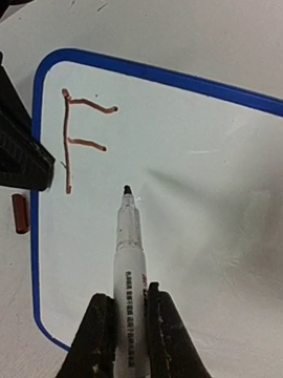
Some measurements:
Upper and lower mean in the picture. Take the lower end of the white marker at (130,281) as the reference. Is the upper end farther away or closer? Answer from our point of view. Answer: Farther away
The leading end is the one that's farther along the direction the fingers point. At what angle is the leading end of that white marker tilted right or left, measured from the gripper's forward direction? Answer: 0°
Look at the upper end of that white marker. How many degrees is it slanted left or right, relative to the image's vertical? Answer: 1° left
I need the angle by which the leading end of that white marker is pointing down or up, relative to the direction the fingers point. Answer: 5° down
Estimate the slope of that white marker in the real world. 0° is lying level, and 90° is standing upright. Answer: 28°
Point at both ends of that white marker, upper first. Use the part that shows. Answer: (128,186) and (131,377)
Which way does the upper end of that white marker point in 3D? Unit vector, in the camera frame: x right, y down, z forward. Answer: (-0.04, -0.52, 0.86)
